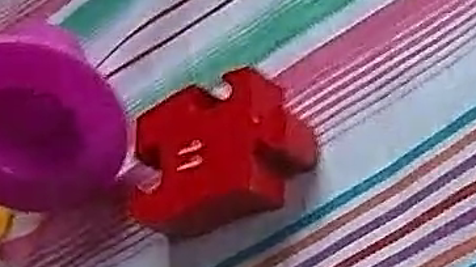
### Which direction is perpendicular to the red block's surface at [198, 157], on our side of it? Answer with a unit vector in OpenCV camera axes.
[-0.57, -0.28, -0.78]

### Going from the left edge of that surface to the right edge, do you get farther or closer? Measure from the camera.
closer

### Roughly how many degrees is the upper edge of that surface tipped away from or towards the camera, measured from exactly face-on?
18 degrees away

